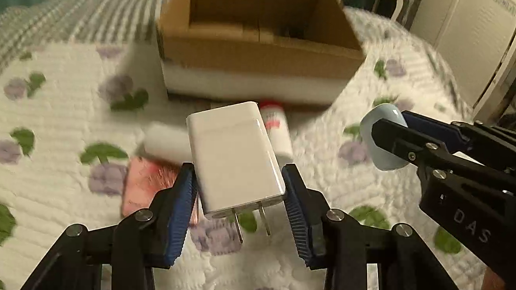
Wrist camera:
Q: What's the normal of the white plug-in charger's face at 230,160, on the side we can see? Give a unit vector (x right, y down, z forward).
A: (0.06, -0.41, -0.91)
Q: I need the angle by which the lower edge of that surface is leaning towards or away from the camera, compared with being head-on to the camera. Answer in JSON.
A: {"direction": "towards", "degrees": 21}
